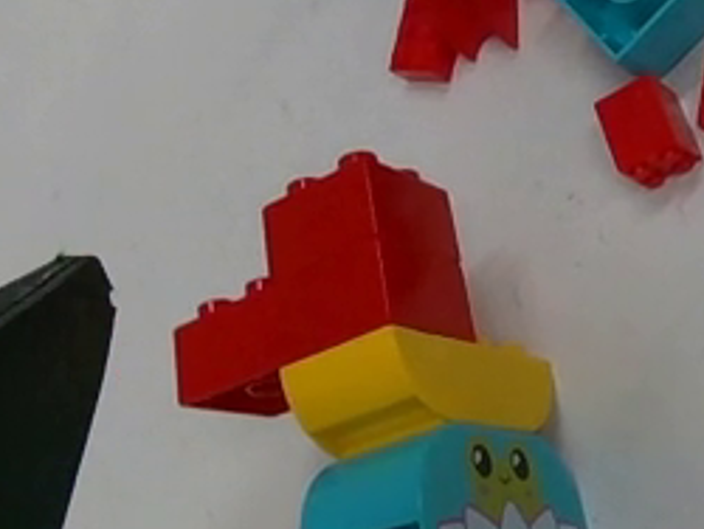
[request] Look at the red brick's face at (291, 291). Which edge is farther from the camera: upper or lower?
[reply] The upper edge.
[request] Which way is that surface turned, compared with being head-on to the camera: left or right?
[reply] Left.
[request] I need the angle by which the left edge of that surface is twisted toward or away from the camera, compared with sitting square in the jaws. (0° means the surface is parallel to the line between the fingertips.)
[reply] 35° away from the camera.
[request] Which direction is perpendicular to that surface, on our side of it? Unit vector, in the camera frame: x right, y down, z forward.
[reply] x=-0.64, y=-0.19, z=-0.74
